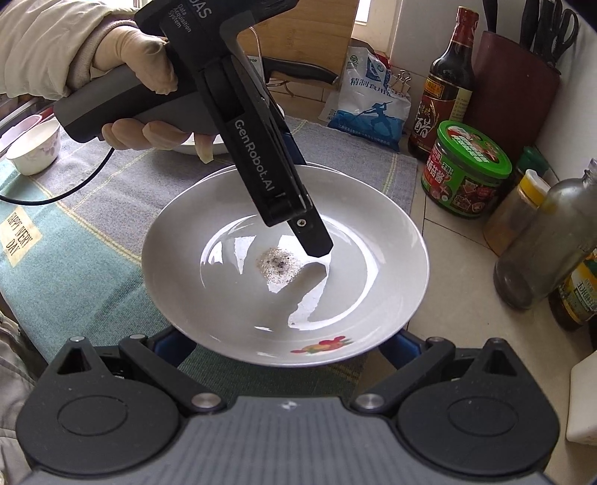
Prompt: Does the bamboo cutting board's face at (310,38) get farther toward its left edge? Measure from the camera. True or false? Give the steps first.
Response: Normal (right, down, forward): (-0.27, 0.43, -0.86)
Result: True.

